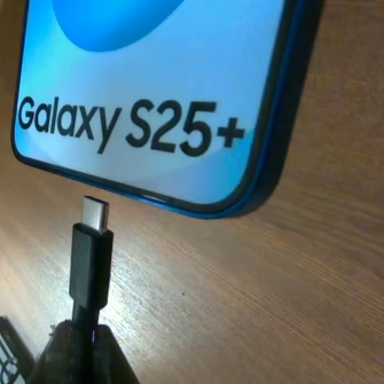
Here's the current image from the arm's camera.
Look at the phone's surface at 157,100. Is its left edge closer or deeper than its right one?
Deeper.
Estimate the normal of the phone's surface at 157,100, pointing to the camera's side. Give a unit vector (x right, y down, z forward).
[-0.53, -0.04, -0.85]
